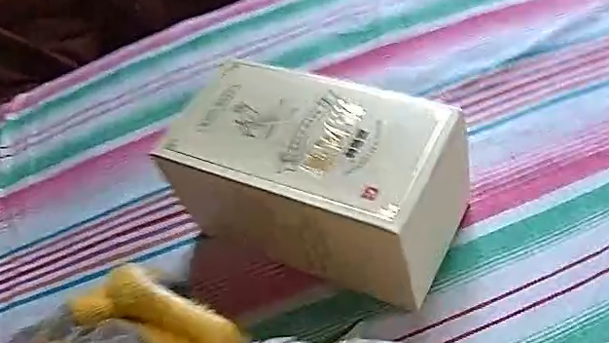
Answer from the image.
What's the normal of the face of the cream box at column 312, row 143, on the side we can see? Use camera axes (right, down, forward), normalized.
x=-0.24, y=-0.60, z=-0.76
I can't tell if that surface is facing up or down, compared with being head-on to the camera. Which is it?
Up
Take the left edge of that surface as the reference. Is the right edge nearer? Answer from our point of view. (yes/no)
Yes
